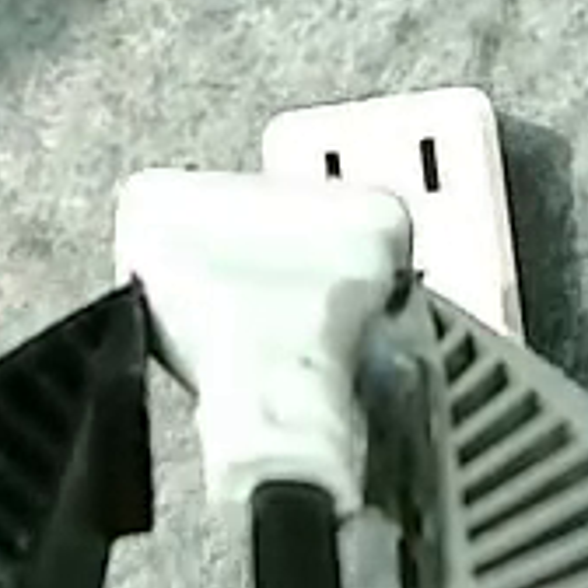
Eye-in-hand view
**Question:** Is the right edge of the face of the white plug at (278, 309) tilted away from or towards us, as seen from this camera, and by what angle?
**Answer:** 3° towards.

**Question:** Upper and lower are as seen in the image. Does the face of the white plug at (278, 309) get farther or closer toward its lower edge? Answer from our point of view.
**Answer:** Closer.

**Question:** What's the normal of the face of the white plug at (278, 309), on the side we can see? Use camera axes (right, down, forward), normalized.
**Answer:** (-0.03, -0.71, -0.70)

